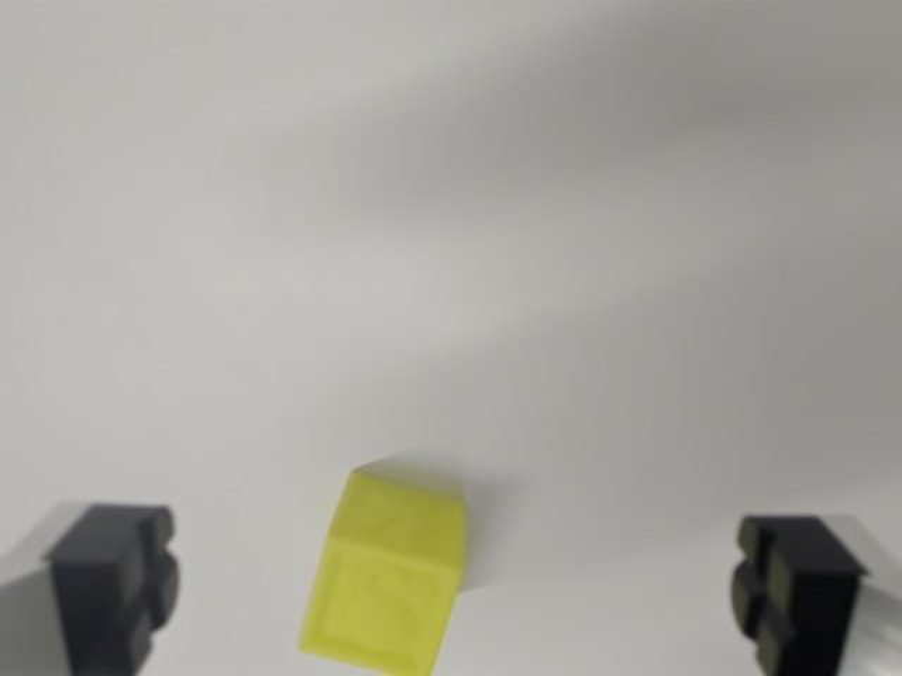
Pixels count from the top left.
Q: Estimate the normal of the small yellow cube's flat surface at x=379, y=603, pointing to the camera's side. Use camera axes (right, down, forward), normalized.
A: (0.06, 0.25, -0.97)
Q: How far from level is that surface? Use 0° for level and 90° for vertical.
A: 6°.
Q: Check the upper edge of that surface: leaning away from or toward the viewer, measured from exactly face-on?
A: Toward.
